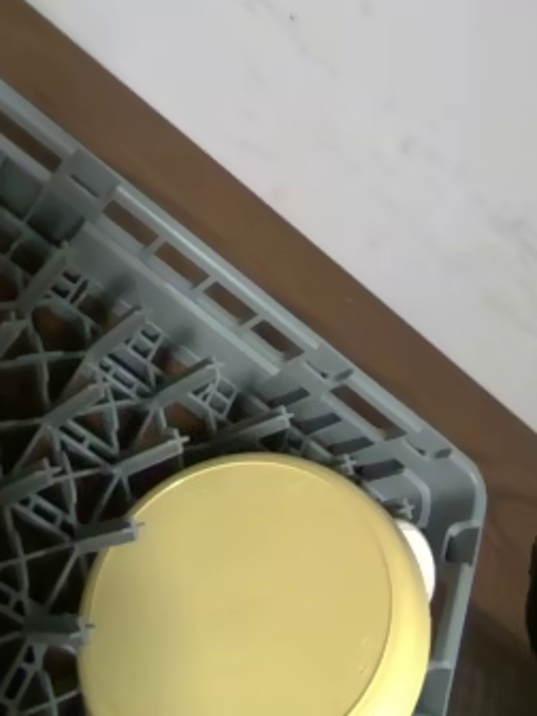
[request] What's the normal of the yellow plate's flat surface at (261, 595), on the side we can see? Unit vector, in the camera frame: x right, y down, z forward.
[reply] x=-0.21, y=-0.63, z=-0.74
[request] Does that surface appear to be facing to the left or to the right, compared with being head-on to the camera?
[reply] To the left.
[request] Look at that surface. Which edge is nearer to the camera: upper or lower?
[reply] The lower edge.
